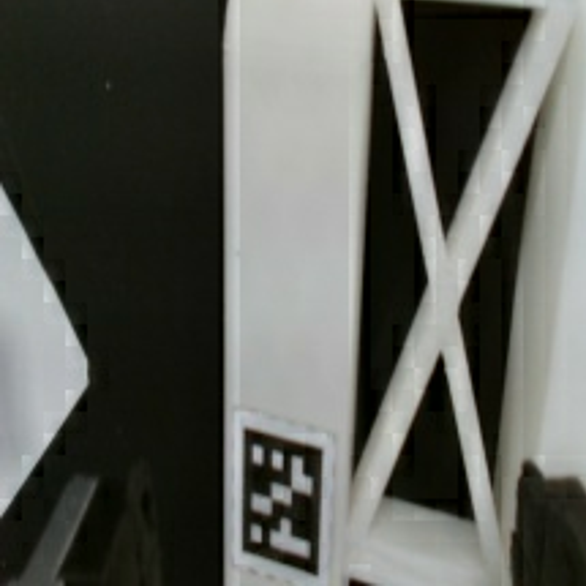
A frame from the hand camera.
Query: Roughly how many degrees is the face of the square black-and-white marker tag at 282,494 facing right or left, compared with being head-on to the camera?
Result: 18° left
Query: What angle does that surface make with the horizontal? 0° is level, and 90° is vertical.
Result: 1°
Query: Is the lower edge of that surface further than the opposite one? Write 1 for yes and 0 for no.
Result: 1
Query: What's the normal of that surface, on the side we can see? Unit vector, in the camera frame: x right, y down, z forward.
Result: (-0.25, 0.31, -0.92)
